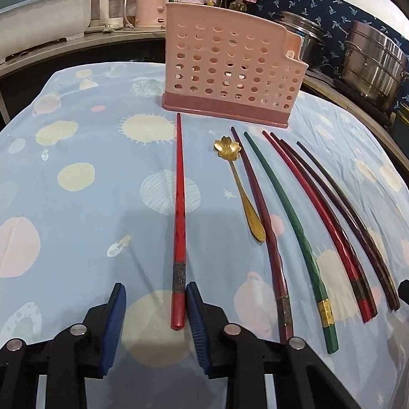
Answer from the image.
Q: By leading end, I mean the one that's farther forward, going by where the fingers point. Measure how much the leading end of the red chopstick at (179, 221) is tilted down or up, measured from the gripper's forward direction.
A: 41° up
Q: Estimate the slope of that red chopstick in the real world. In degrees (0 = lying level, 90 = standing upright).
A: 0°
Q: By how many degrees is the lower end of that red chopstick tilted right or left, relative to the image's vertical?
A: 0°
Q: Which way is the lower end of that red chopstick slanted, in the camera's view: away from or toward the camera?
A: toward
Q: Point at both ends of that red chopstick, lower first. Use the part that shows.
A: (177, 330) and (178, 113)
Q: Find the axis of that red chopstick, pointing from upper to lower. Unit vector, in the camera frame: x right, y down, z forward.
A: (0.07, 0.76, -0.65)
